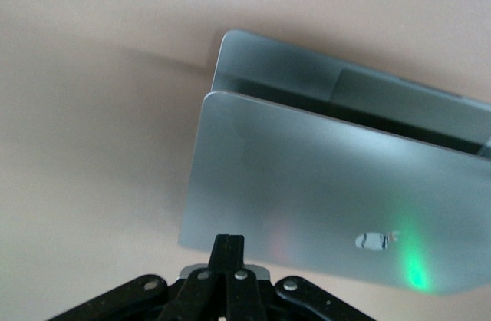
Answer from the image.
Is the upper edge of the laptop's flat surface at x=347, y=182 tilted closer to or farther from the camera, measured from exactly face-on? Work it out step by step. Normal (right, down, forward): [-0.05, 0.64, -0.76]
Result: Closer
